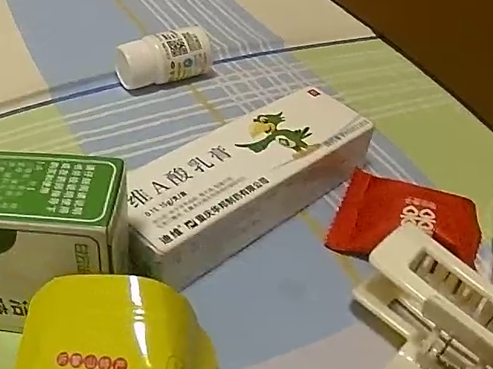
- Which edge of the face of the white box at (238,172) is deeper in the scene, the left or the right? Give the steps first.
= Normal (right, down, forward): (0.15, -0.73, -0.67)
Result: right
